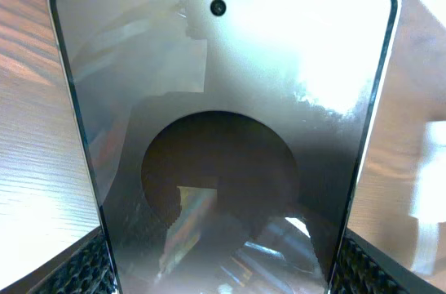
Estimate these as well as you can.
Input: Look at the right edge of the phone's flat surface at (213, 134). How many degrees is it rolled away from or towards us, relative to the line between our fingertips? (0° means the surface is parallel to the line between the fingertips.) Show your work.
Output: Normal (right, down, forward): (-0.06, 0.43, -0.90)
Line between the fingertips: (1.00, 0.01, -0.02)
Result: Towards by 2°.
